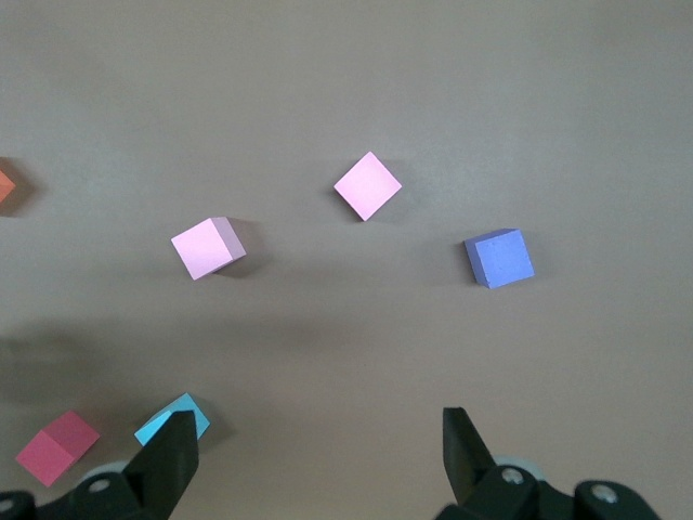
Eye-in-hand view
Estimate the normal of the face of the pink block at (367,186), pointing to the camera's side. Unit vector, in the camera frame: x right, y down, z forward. (-0.08, 0.12, -0.99)
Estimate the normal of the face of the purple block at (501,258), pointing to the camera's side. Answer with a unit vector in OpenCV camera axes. (-0.09, 0.09, -0.99)
